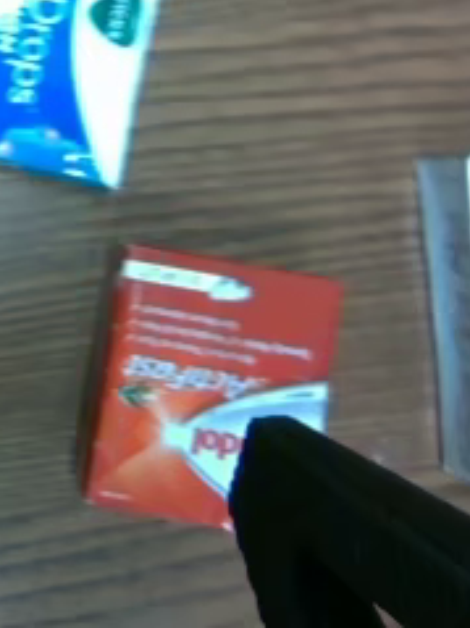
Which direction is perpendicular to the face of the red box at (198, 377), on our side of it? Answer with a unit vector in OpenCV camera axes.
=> x=0.34, y=0.09, z=-0.94
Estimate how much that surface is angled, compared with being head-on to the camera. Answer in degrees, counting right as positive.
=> 18
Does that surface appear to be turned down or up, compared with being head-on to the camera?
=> down
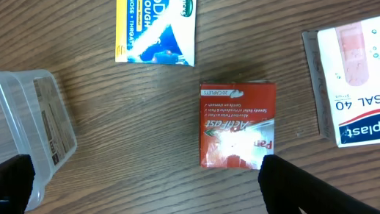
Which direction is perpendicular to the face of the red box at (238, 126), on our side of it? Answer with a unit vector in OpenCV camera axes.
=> x=0.01, y=0.22, z=-0.97
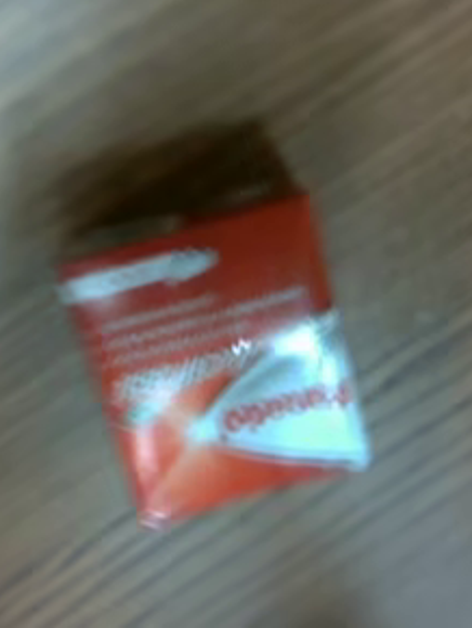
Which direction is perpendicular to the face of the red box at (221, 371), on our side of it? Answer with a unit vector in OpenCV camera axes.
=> x=0.16, y=0.36, z=-0.92
